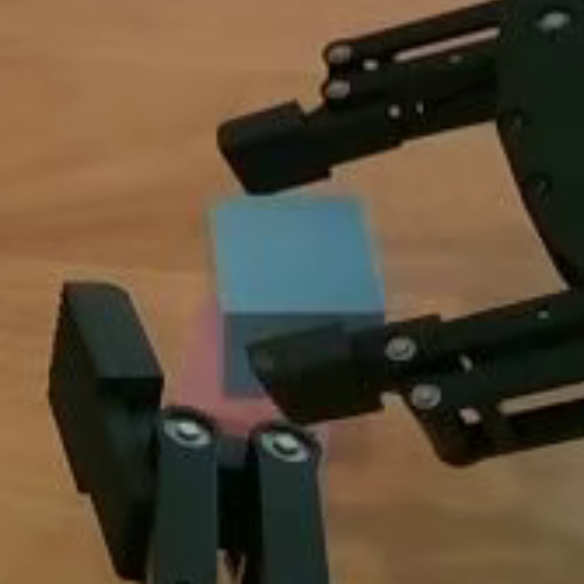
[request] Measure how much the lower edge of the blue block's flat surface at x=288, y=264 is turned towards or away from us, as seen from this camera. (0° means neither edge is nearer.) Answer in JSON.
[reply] {"direction": "towards", "degrees": 39}
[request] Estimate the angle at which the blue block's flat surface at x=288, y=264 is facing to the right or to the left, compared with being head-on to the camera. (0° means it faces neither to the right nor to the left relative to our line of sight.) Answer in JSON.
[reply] {"direction": "right", "degrees": 3}
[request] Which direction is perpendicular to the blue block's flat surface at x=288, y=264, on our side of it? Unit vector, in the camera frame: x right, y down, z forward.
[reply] [0.05, -0.62, -0.78]
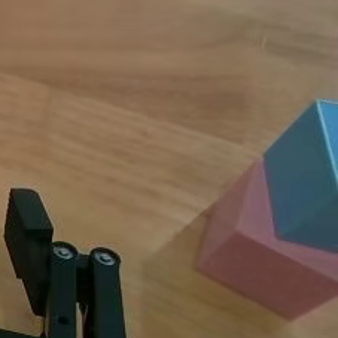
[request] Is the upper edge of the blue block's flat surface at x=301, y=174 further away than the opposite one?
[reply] yes
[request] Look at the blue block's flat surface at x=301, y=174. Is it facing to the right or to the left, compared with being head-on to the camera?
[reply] left
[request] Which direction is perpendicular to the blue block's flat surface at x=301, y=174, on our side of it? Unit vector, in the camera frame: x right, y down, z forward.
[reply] [-0.93, -0.18, -0.32]
